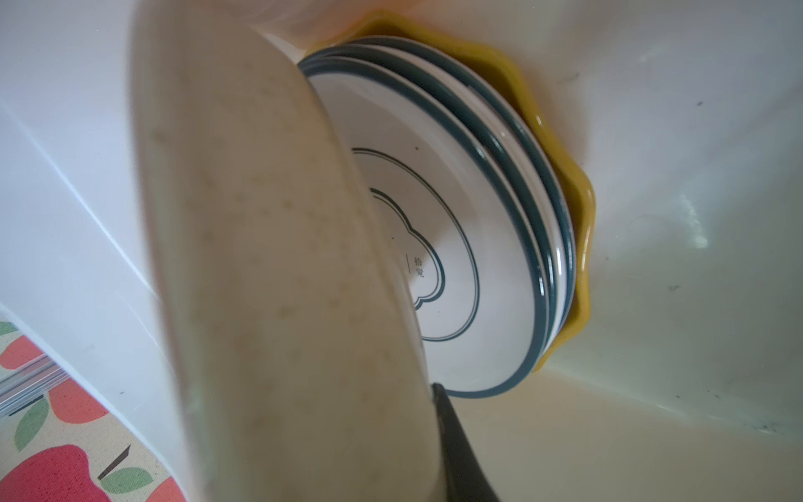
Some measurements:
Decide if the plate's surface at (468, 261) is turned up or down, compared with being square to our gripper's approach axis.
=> down
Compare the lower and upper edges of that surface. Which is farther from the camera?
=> lower
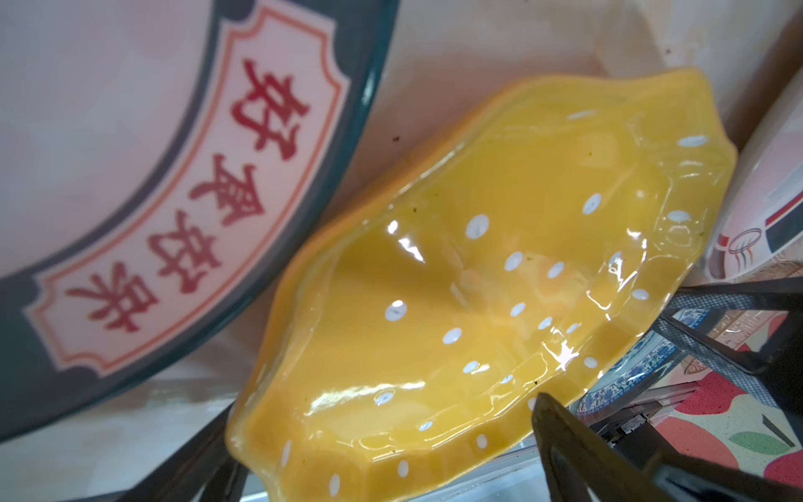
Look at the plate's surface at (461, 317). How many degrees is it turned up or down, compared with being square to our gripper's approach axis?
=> down by 7°
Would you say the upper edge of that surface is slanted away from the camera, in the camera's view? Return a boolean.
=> false
